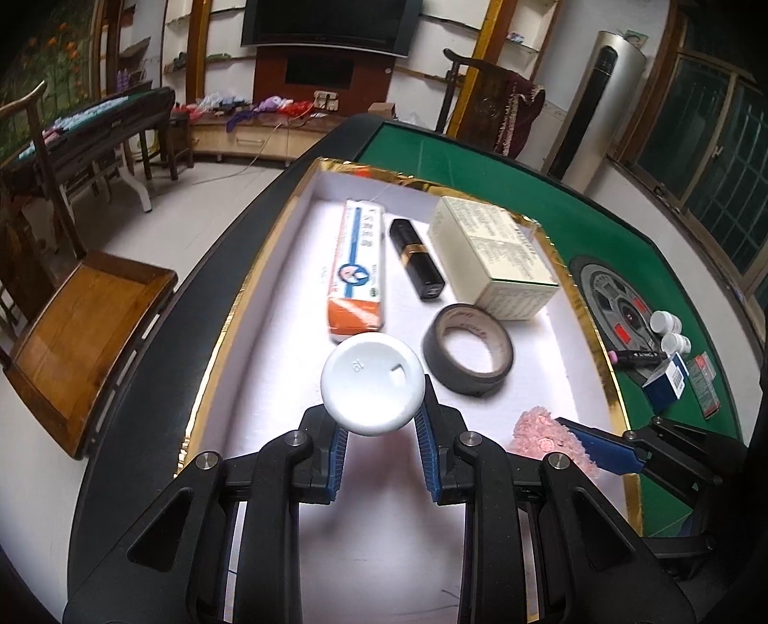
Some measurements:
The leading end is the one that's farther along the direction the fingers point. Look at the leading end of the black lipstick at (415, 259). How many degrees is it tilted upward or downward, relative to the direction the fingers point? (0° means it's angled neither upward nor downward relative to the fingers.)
44 degrees up
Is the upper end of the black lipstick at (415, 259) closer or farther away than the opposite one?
Farther away
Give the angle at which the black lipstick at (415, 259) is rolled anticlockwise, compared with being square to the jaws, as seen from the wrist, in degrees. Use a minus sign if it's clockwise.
24
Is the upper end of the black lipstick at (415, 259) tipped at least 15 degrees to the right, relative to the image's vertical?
No
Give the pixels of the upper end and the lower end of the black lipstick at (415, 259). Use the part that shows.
(395, 219) and (435, 299)
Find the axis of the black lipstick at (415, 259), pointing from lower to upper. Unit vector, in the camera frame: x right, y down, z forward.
(-0.30, -0.82, 0.49)
